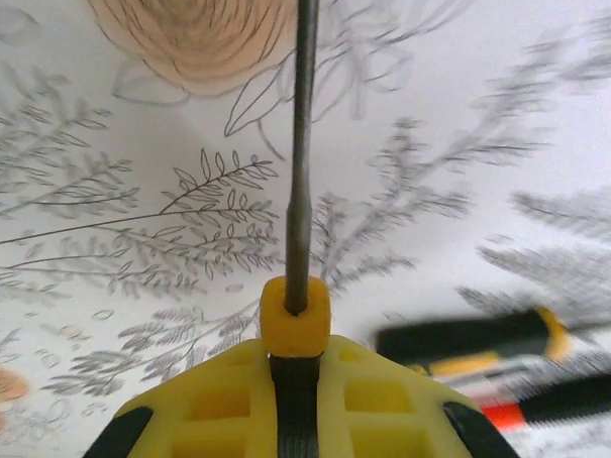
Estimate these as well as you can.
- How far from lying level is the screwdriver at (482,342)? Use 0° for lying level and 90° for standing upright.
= 1 deg
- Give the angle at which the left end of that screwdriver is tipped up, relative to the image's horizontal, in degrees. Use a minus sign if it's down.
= -7
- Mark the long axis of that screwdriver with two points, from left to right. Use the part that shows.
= (376,355) and (610,328)
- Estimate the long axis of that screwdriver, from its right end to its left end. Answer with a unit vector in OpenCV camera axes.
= x=-0.99, y=0.13, z=0.03
